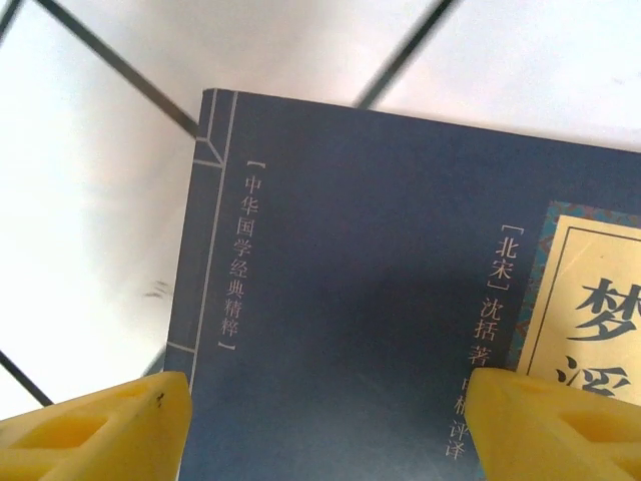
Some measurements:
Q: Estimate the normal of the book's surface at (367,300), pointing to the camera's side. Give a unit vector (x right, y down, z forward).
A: [-0.19, 0.07, -0.98]
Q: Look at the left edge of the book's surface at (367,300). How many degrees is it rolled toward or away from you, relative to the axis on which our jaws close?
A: Away from me by 10 degrees.
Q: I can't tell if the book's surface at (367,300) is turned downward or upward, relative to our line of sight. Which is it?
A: Downward.
